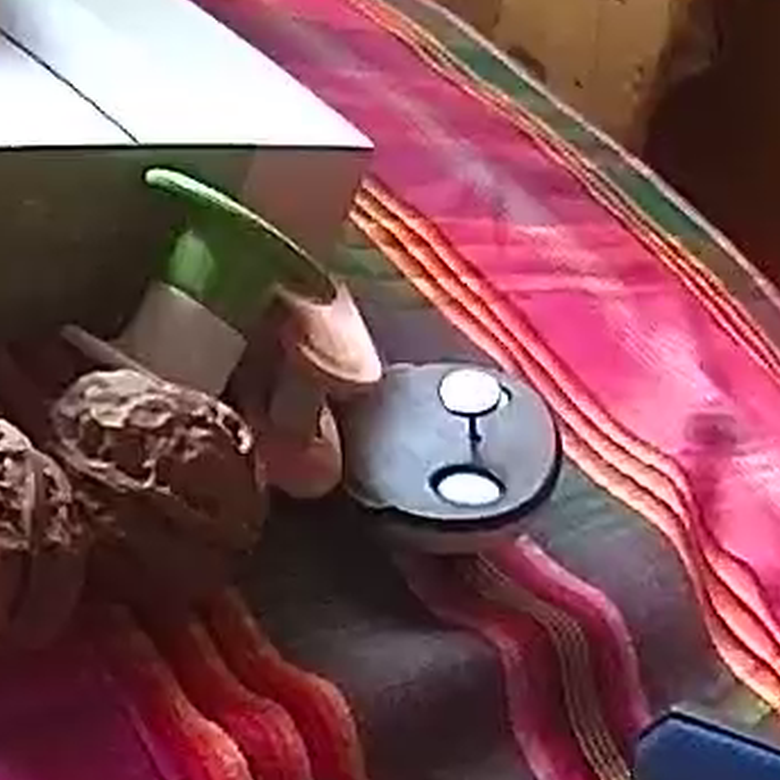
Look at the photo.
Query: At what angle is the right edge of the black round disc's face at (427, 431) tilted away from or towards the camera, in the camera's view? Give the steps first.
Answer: Normal (right, down, forward): [-0.03, -0.62, -0.78]
Result: 0°
